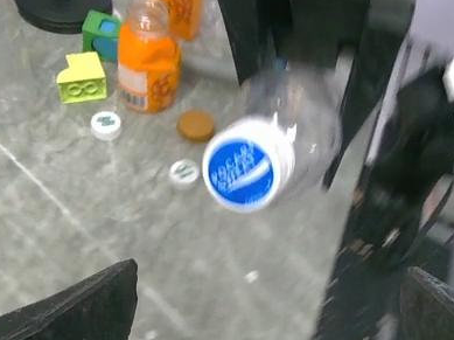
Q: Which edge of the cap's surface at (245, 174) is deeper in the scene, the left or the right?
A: Left.
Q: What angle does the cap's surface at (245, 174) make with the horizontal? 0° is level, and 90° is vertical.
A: 54°.
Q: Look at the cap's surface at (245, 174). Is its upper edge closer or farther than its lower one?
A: Closer.
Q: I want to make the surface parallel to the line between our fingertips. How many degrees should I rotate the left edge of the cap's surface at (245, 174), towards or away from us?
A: Turn it towards us by 7°.
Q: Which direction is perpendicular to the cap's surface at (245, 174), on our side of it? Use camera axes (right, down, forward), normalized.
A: [-0.26, 0.20, -0.94]
